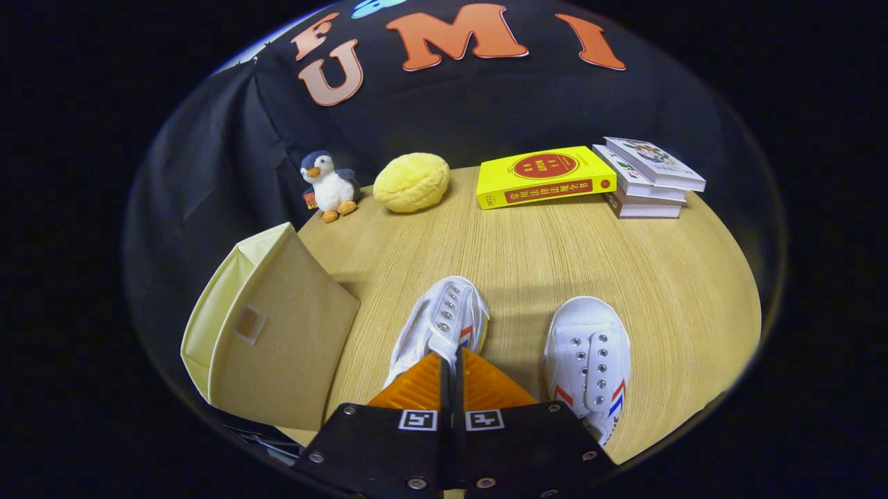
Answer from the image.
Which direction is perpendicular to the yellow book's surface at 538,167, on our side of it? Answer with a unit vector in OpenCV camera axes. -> x=-0.40, y=-0.66, z=-0.64
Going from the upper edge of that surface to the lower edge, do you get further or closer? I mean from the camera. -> closer
